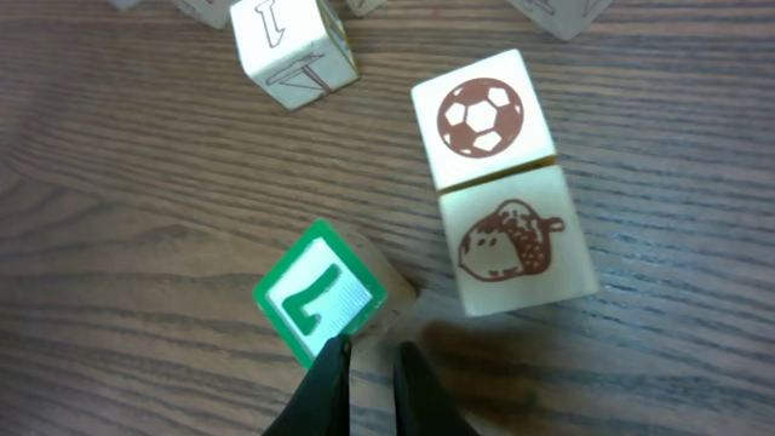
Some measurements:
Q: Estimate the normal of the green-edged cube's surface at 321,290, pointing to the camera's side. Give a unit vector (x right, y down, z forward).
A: (-0.28, -0.20, -0.94)
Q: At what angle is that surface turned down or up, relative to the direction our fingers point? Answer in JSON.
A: {"direction": "up", "degrees": 37}
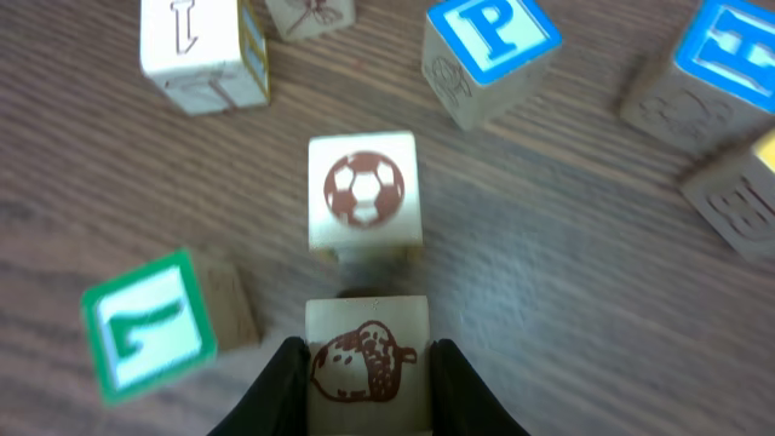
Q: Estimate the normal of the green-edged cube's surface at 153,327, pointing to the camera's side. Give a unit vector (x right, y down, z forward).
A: (-0.02, -0.23, -0.97)
